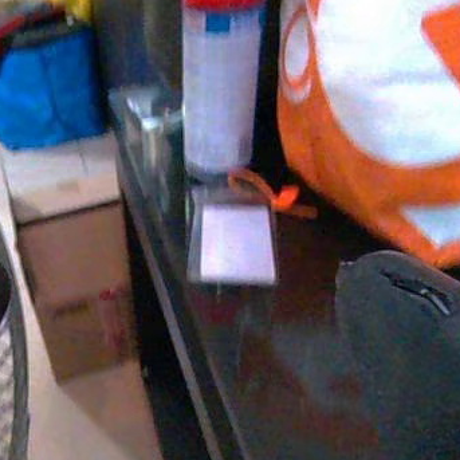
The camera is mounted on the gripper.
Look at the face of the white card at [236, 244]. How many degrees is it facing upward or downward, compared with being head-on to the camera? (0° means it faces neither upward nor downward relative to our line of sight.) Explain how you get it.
Normal (right, down, forward): x=0.05, y=-0.74, z=-0.67
Result: 46 degrees up
